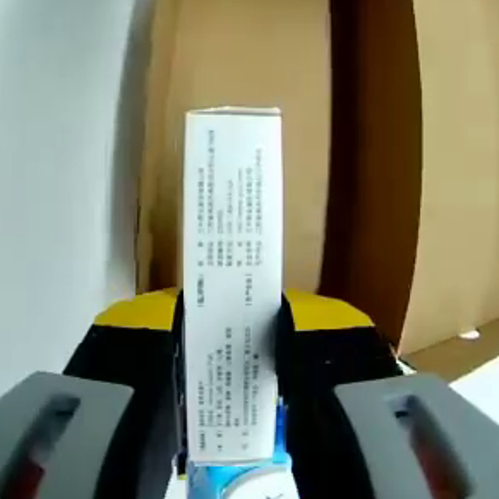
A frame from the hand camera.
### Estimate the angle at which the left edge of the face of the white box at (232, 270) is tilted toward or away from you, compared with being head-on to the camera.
Toward by 4 degrees.

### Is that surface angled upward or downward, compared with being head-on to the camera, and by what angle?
Down by 11 degrees.

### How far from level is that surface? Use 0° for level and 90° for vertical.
6 degrees.

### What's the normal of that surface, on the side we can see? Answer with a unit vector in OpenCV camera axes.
[0.12, 0.13, -0.98]

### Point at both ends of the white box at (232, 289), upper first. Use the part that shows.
(233, 108) and (229, 465)

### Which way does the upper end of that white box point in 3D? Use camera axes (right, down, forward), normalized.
[0.00, -0.99, -0.13]

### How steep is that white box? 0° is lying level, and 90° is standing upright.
4 degrees.

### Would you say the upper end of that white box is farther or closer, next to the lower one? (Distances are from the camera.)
Closer.

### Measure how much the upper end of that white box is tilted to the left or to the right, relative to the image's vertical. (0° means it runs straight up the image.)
Right by 1 degree.

